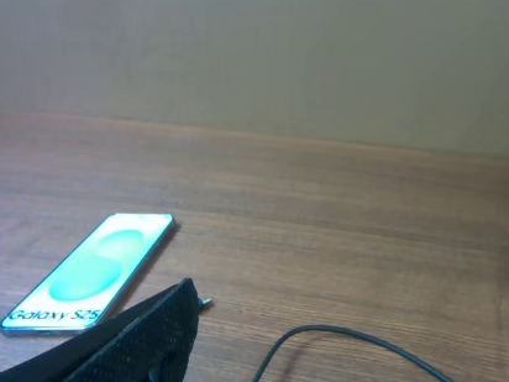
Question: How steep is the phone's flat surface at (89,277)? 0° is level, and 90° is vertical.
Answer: 1 deg

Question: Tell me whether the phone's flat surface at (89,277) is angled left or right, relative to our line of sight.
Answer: left

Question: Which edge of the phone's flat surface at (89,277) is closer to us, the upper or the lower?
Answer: lower

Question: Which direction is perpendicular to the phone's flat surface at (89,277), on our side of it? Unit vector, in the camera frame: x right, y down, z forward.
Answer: x=-0.10, y=-0.87, z=-0.49

